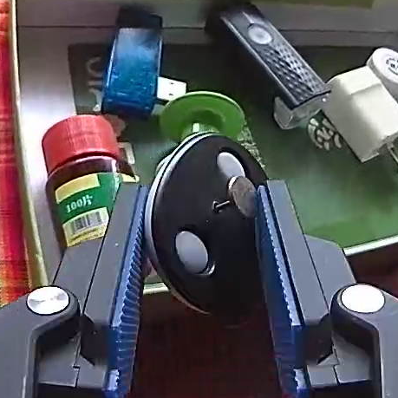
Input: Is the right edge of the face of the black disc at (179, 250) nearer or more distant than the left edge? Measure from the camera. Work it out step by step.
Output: Normal (right, down, forward): x=0.50, y=-0.09, z=-0.86
Result: More distant.
